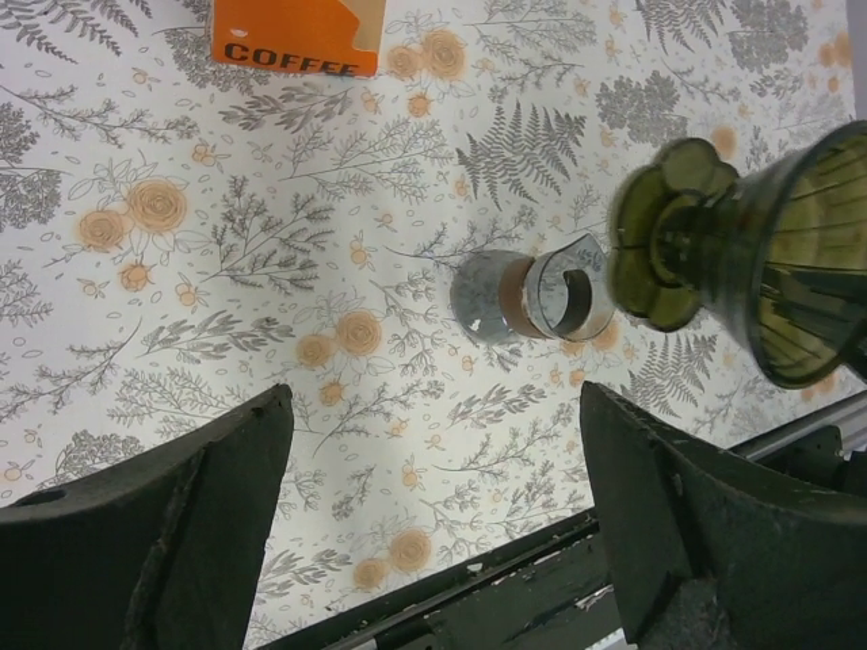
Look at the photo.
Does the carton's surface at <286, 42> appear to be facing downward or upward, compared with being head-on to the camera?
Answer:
Downward.
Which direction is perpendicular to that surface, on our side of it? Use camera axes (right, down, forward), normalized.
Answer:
[0.03, 1.00, -0.02]
